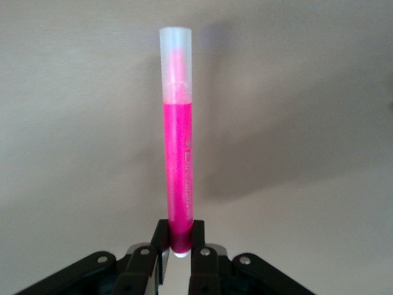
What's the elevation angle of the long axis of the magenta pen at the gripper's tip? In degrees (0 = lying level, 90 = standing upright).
8 degrees
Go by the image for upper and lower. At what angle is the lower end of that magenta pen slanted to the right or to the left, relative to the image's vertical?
1 degree right
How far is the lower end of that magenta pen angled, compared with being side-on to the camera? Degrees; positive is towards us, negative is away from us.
-18
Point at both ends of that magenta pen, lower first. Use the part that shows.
column 181, row 256 and column 176, row 27
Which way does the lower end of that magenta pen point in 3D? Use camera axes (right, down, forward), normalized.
(0.00, 0.96, 0.26)
